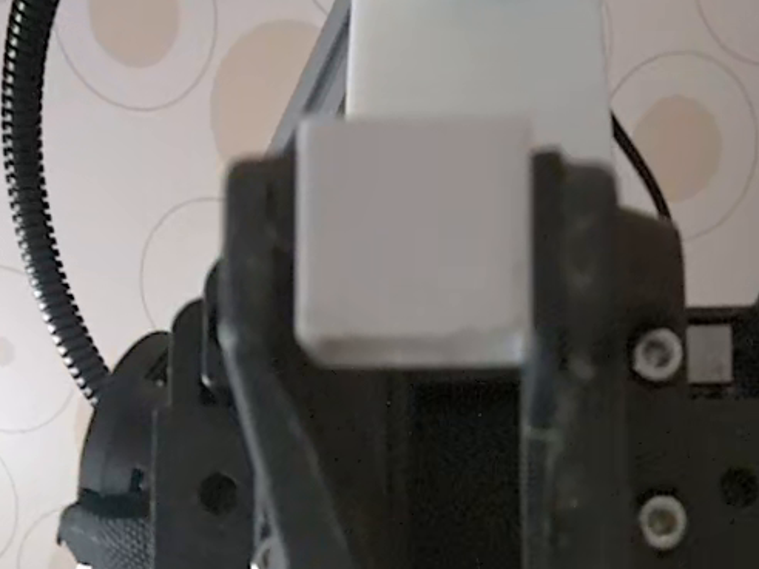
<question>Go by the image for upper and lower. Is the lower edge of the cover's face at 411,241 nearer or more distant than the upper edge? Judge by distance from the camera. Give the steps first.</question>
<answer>Normal (right, down, forward): x=-0.11, y=-0.29, z=-0.95
Result: Nearer</answer>
